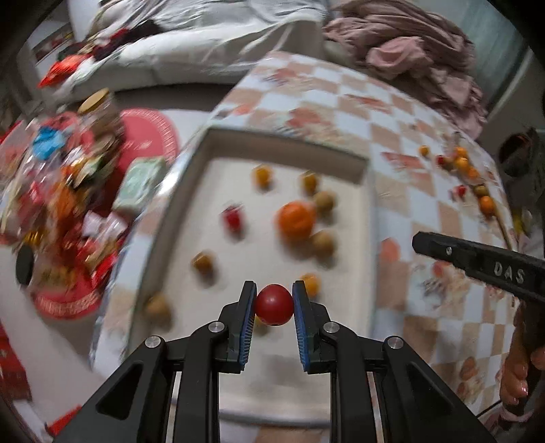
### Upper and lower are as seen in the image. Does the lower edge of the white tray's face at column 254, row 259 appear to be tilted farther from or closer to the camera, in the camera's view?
closer

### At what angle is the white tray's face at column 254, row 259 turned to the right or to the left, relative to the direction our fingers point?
6° right

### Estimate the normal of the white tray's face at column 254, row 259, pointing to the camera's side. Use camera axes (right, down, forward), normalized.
[0.09, -0.44, -0.89]

